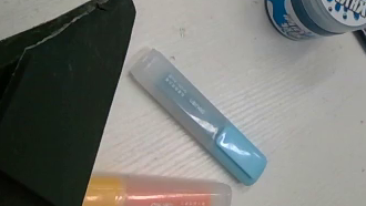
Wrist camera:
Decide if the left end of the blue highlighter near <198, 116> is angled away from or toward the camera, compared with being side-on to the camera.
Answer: toward
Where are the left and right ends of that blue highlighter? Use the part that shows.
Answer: <140, 59> and <259, 176>
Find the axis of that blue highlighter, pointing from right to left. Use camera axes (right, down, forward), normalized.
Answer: x=-0.72, y=-0.68, z=-0.13
